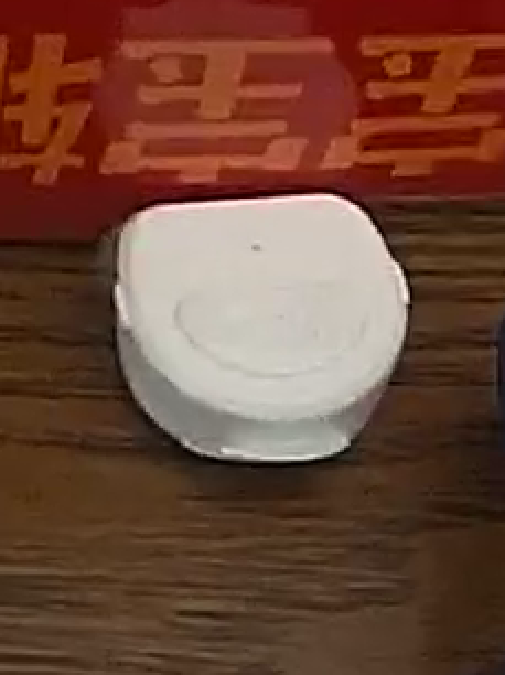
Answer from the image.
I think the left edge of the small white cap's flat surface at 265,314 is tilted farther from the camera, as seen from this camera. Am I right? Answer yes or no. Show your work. Normal (right, down, forward): [0.20, -0.56, -0.80]
Result: no
